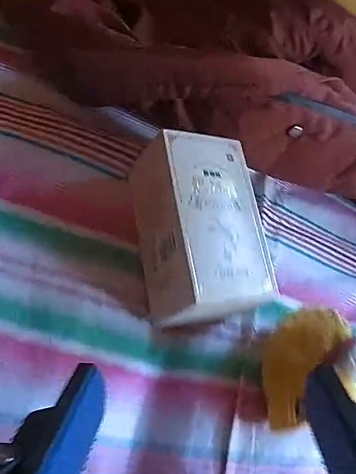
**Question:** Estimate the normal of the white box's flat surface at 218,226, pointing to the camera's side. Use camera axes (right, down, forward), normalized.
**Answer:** [0.45, -0.37, -0.81]

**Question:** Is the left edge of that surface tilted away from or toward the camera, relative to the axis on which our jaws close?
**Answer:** Toward

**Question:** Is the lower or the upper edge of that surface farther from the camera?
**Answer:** Upper

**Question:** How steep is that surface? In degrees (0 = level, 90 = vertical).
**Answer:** 2 degrees

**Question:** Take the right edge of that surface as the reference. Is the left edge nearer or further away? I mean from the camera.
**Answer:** Nearer

